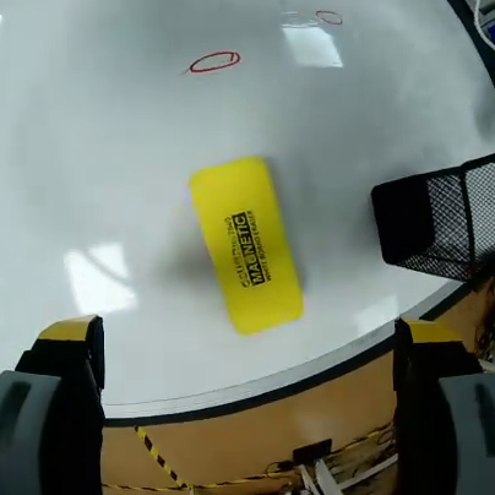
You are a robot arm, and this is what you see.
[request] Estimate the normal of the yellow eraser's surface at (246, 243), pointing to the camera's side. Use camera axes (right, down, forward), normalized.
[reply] x=0.14, y=0.09, z=-0.99
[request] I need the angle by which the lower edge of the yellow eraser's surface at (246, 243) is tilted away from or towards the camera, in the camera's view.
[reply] 4 degrees away
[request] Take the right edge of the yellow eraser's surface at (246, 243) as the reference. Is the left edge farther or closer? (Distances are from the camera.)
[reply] closer
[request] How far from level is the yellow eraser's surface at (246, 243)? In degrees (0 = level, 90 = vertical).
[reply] 2 degrees
